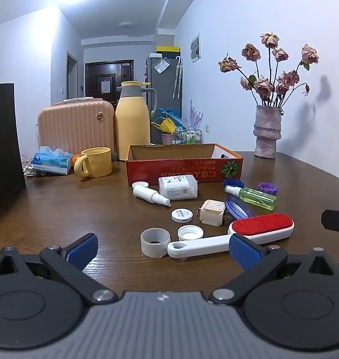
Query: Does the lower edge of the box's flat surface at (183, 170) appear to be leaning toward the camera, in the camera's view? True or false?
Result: false
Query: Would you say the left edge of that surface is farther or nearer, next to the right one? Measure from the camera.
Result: nearer
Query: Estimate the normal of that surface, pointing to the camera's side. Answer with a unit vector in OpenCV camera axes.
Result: (0.14, 0.40, -0.91)
